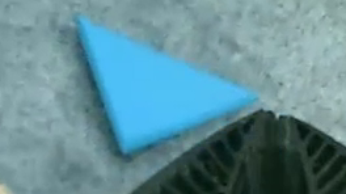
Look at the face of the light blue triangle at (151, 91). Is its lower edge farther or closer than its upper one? closer
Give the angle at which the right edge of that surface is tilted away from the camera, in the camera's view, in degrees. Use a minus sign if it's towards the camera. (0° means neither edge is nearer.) 4
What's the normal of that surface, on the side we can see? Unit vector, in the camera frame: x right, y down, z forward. (0.10, -0.20, -0.97)
